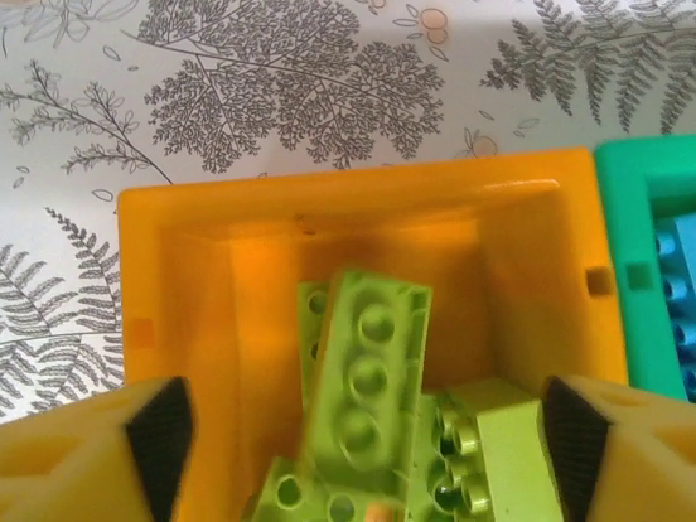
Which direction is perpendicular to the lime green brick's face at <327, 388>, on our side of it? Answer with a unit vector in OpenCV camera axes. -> [0.02, -0.13, -0.99]
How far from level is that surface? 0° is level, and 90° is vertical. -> 5°
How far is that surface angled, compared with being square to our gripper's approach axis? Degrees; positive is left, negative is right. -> -4
